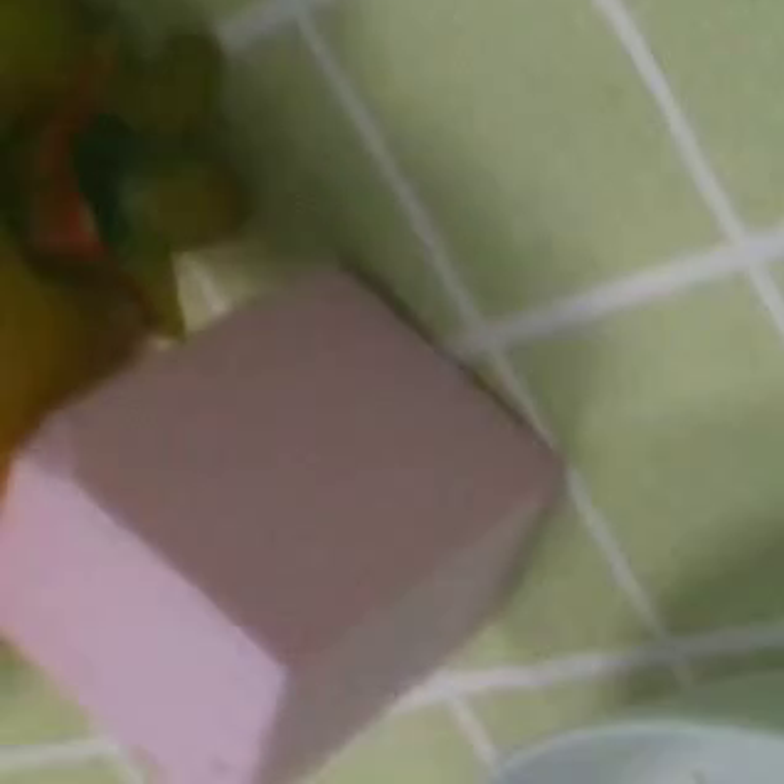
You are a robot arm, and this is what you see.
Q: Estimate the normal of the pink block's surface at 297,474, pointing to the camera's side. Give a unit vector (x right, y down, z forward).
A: (0.19, -0.56, -0.81)
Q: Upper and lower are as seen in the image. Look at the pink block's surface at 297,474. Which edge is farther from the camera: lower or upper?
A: The upper edge.
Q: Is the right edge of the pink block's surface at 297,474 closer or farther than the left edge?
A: Farther.
